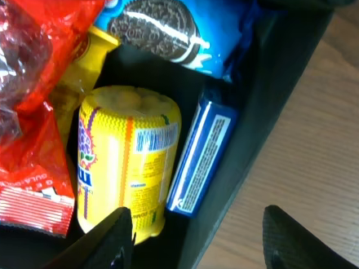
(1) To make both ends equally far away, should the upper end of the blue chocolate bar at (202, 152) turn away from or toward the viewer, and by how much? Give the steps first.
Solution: Ends: upper (223, 92); lower (180, 214)
Axis, lower to upper (right, down, forward): (0.26, -0.87, -0.42)
Result: Turn it away from the viewer by 29°
